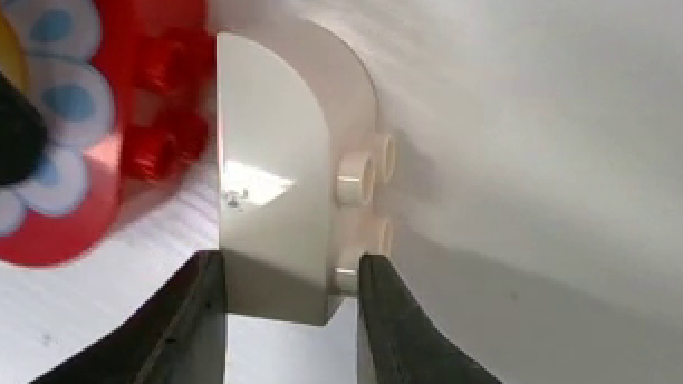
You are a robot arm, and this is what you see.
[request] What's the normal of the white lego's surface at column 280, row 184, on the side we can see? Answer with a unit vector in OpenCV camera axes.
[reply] (-0.19, 0.24, -0.95)
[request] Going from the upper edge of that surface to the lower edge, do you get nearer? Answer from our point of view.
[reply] Nope.
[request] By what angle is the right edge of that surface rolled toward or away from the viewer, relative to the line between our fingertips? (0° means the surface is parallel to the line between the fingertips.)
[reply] Toward the viewer by 12 degrees.
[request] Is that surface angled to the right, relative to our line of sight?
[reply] Nope.
